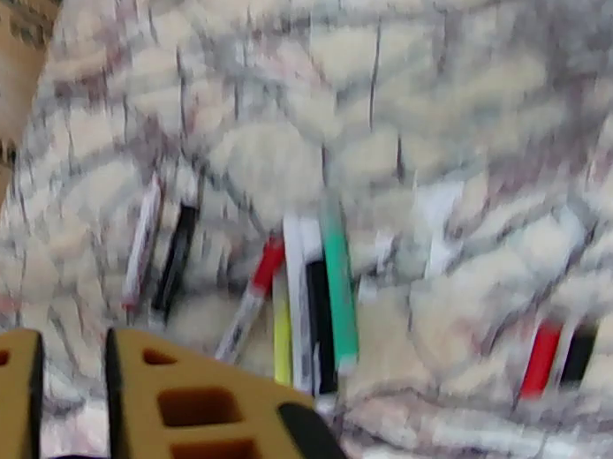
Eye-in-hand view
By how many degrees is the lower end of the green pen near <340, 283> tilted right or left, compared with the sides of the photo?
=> 7° right
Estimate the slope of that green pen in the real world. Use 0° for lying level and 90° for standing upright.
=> 1°
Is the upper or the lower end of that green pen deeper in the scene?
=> Upper
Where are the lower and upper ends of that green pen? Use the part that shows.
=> <349, 372> and <327, 193>
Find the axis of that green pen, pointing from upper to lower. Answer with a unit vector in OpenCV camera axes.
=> (0.16, 0.92, -0.36)
